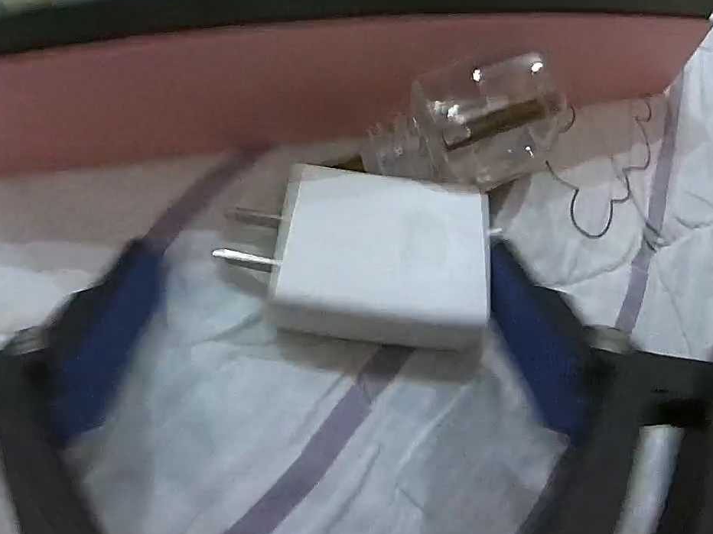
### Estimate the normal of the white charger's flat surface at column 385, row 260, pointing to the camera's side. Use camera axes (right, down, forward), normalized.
x=0.13, y=-0.39, z=-0.91

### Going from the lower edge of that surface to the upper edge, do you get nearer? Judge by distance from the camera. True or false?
False

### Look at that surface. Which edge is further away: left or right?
The right edge

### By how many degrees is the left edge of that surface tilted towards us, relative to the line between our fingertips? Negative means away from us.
2

